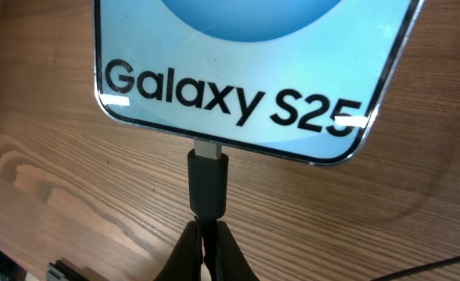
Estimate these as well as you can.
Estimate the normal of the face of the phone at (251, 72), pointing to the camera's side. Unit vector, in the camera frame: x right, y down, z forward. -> [-0.16, 0.29, -0.94]
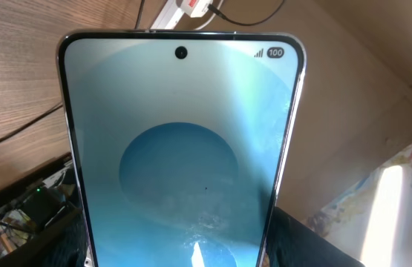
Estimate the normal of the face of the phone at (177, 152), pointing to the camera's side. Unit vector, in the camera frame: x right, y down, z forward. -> [0.11, 0.34, -0.93]
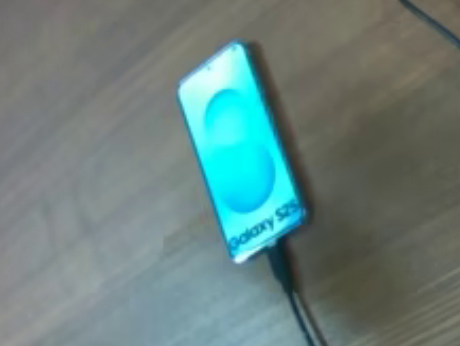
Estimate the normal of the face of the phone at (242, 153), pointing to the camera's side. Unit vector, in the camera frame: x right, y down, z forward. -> [-0.69, -0.16, -0.71]
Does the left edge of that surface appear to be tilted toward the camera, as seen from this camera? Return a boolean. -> false
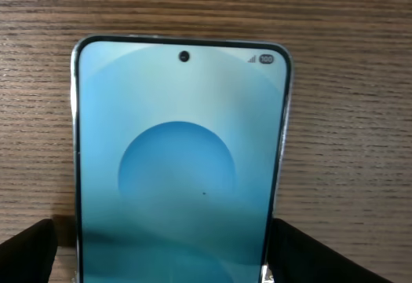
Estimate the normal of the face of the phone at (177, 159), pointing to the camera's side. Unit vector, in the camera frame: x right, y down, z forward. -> [0.20, 0.18, -0.96]
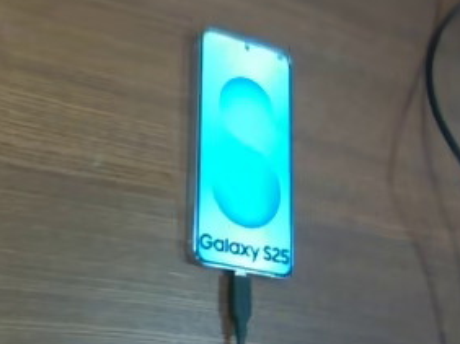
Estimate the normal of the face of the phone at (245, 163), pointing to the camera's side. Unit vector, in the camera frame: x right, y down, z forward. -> [0.67, -0.27, -0.69]
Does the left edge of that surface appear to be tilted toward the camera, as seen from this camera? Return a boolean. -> true
